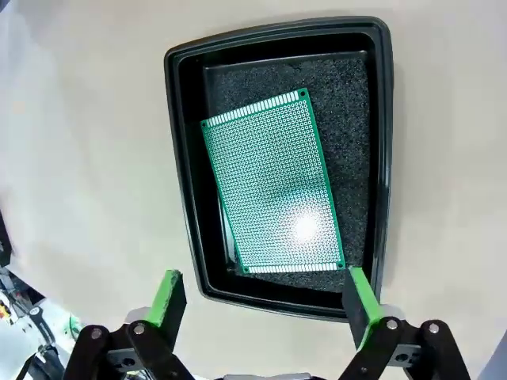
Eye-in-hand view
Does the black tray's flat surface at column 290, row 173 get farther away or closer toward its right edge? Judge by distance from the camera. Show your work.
Normal (right, down, forward): [-0.38, 0.26, -0.89]
Result: Closer.

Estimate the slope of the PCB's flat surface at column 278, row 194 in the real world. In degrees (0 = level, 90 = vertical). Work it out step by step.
Normal (right, down, forward): [-0.40, 0.27, -0.88]
Up: [-0.38, 0.28, -0.88]
Result: 1 degree.

